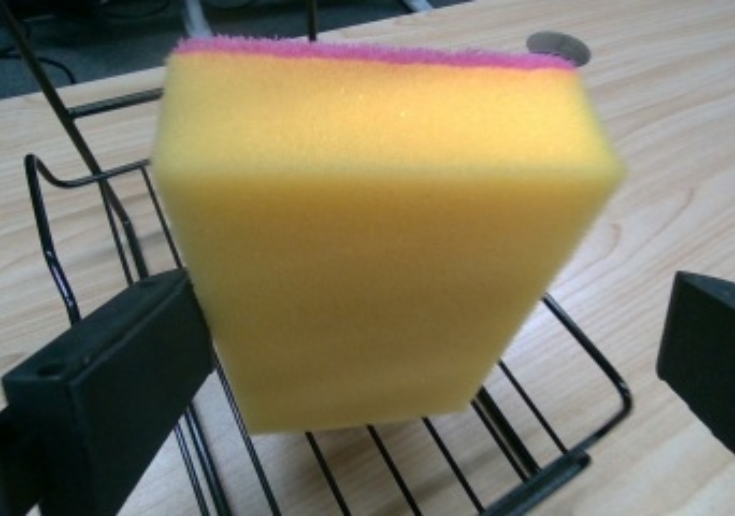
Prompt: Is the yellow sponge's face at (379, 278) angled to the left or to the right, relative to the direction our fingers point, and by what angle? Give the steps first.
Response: Normal (right, down, forward): (0.06, 0.79, -0.61)
Fingers: (0.04, -0.30, 0.95)
Result: 6 deg right

